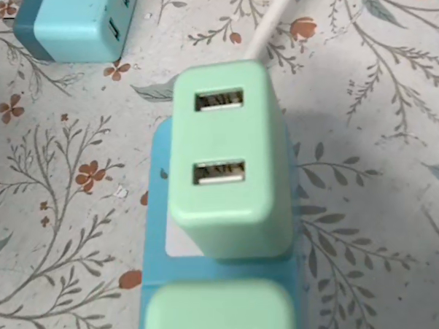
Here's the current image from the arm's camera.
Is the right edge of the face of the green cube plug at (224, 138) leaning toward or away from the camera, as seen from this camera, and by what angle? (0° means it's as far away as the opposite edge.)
toward by 14°
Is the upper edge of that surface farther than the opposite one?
yes
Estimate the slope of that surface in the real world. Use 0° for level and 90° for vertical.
1°
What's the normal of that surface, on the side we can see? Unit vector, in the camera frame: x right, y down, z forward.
[-0.23, -0.35, -0.91]
